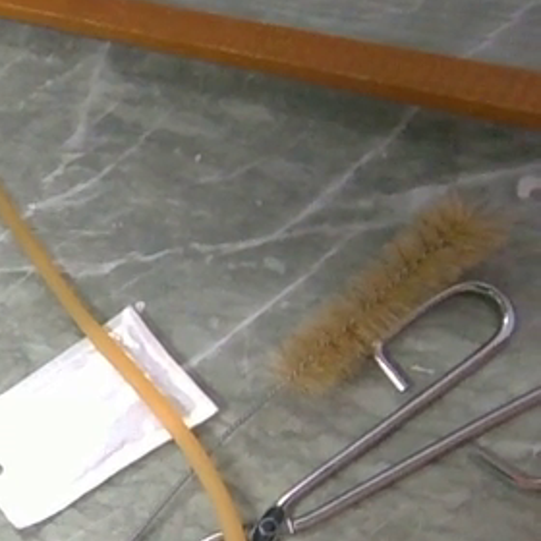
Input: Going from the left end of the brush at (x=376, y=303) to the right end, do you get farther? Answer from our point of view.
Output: Yep
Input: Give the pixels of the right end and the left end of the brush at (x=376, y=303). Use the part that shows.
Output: (x=480, y=209) and (x=286, y=386)
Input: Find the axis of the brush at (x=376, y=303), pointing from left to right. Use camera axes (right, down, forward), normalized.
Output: x=0.64, y=-0.71, z=0.31
